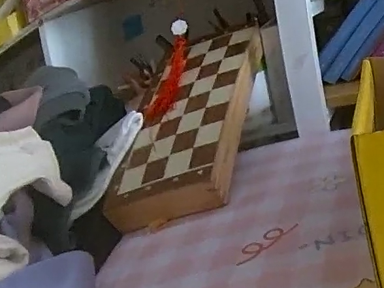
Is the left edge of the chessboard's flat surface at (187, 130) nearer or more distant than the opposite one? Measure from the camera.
more distant
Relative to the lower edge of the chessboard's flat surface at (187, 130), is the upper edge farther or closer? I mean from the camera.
farther
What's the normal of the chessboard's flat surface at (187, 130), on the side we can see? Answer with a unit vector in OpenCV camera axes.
(-0.45, -0.67, -0.59)
